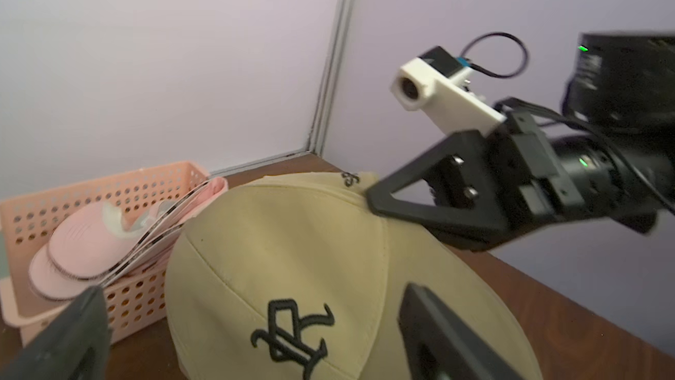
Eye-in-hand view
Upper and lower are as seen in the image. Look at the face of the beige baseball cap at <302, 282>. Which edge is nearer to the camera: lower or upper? Lower
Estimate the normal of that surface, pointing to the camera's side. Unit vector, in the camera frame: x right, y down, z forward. (0.01, -0.41, -0.91)
